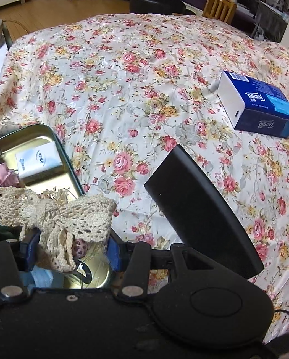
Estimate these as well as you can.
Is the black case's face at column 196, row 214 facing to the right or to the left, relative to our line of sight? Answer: to the left
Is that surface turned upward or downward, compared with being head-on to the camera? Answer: downward
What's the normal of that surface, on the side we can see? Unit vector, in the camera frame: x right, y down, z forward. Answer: (-0.63, 0.29, -0.72)
